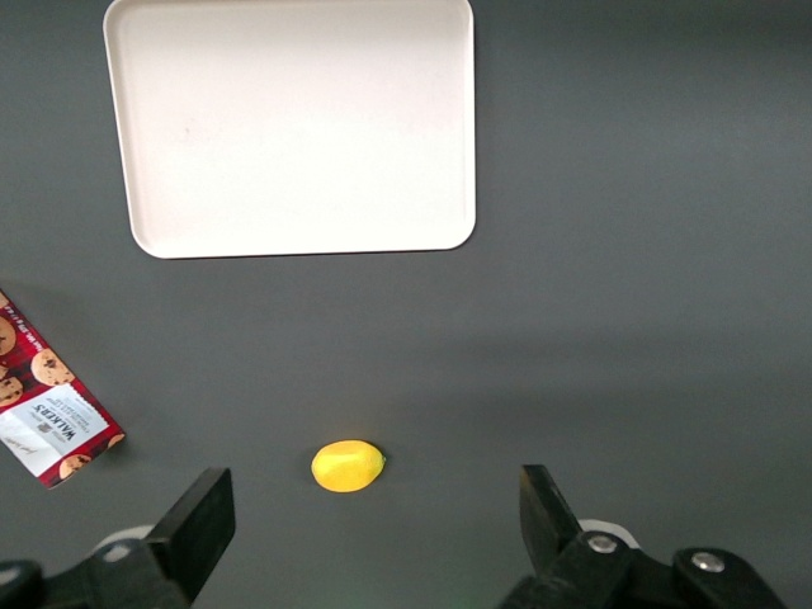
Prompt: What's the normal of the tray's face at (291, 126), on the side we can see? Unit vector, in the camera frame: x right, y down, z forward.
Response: x=-0.01, y=0.18, z=-0.98

